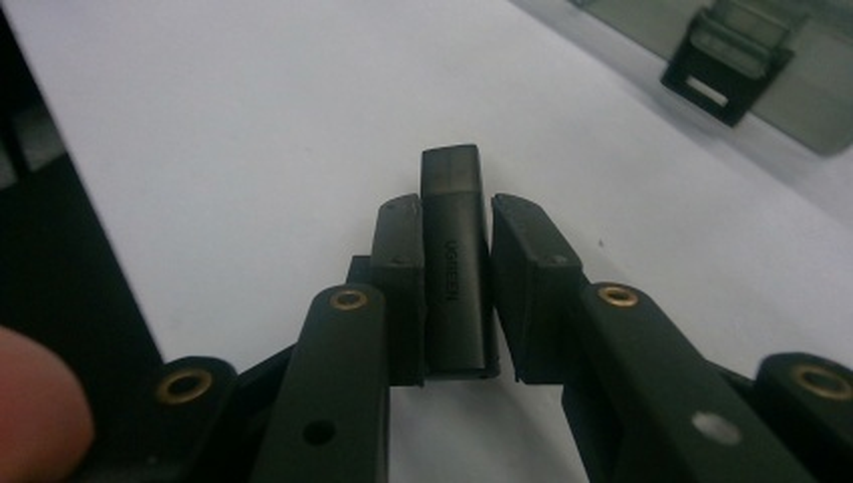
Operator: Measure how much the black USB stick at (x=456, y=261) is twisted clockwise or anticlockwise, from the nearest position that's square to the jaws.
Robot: 3° anticlockwise
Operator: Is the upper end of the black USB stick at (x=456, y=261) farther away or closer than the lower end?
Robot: farther away
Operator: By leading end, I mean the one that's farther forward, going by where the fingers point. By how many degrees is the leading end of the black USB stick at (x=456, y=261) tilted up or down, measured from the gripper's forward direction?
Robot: 47° up
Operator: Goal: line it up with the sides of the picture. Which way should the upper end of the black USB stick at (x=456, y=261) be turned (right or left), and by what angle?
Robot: turn it 4° right
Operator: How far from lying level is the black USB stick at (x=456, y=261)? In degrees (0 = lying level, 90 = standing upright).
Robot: 1°
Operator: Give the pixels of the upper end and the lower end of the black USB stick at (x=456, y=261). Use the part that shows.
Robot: (x=447, y=147) and (x=464, y=378)
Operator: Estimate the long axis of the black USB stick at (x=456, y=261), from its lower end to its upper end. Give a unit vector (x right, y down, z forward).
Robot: [-0.04, -0.90, 0.44]
